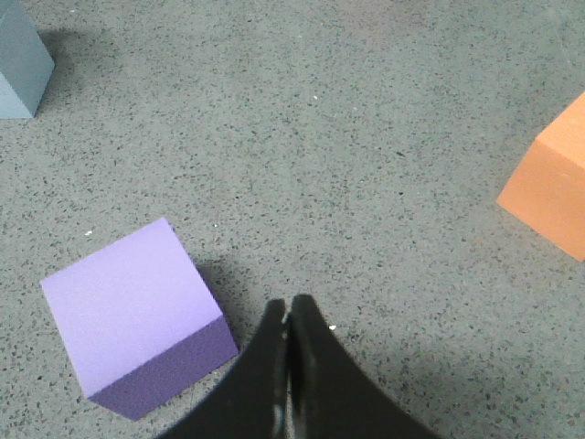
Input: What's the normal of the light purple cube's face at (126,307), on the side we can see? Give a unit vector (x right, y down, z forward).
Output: (0.00, -0.51, -0.86)
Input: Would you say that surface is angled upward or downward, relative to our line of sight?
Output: up
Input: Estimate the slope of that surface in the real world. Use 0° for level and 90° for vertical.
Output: 1°
